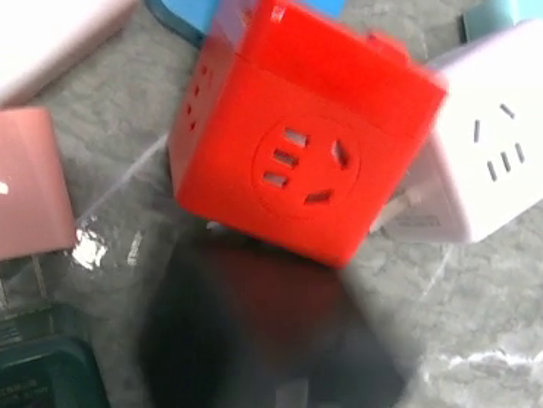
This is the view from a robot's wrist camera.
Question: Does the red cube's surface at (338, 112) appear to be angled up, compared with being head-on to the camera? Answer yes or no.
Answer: no

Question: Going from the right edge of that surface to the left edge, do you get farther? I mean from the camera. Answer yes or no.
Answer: no

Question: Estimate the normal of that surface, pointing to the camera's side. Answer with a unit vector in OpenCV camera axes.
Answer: (0.17, 0.36, -0.92)

